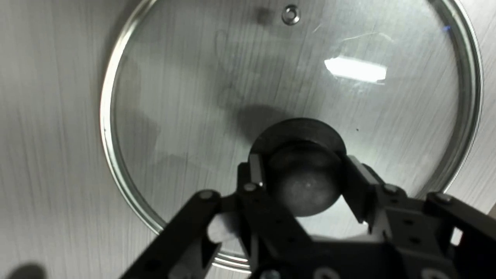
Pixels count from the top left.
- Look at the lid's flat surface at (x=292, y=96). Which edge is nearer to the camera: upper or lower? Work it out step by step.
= Normal (right, down, forward): x=0.02, y=0.42, z=-0.91
Result: The upper edge.
